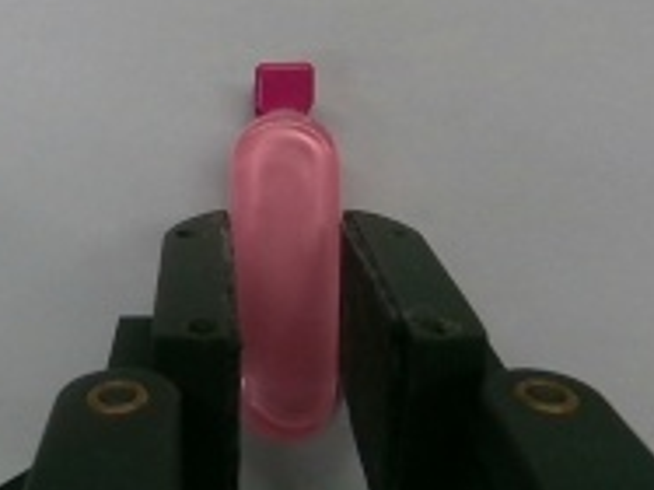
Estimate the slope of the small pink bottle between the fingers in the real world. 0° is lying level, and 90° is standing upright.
6 degrees
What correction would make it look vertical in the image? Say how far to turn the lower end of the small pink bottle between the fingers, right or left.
turn it 3 degrees left
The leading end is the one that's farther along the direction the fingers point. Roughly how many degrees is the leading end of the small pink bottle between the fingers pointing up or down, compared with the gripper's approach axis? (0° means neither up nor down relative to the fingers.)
75 degrees up
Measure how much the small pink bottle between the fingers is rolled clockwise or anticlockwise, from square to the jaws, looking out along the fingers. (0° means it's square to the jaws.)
4 degrees anticlockwise
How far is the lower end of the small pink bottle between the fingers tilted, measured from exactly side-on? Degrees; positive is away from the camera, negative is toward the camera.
4
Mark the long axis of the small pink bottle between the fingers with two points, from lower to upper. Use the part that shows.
x=297, y=439 and x=277, y=63
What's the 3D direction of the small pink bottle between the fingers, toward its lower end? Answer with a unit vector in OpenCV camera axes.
x=0.05, y=1.00, z=0.06
